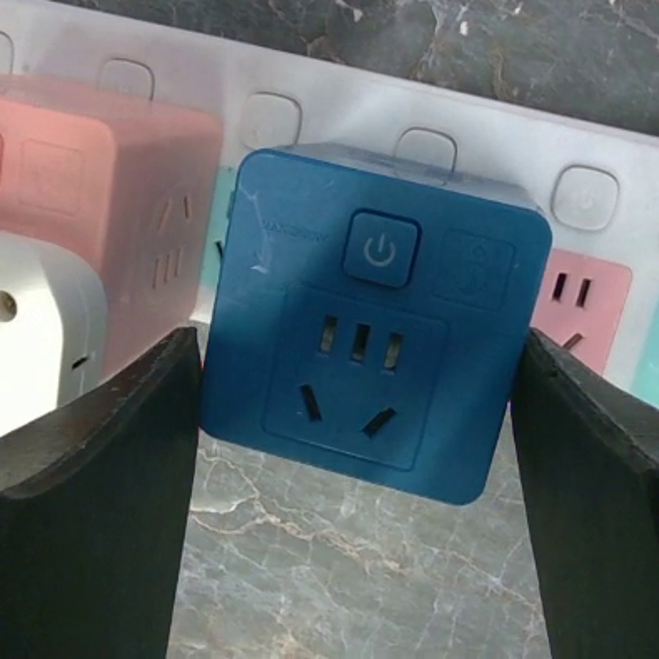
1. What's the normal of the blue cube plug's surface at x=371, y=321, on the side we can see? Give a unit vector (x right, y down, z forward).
x=-0.17, y=0.24, z=-0.95
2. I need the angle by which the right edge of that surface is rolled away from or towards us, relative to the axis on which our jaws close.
Towards by 7 degrees
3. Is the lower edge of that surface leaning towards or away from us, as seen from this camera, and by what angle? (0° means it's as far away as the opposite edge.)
Away by 13 degrees
